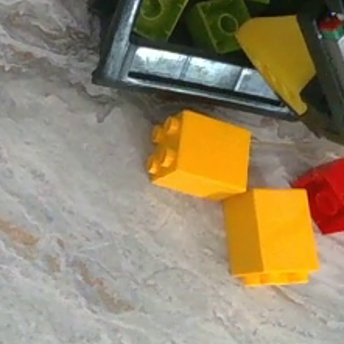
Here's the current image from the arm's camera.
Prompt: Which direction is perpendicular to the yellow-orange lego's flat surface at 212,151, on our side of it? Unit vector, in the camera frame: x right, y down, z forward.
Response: x=0.41, y=-0.18, z=-0.89

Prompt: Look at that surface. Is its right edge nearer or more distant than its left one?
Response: More distant.

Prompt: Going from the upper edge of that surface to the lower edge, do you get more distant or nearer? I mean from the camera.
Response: Nearer.

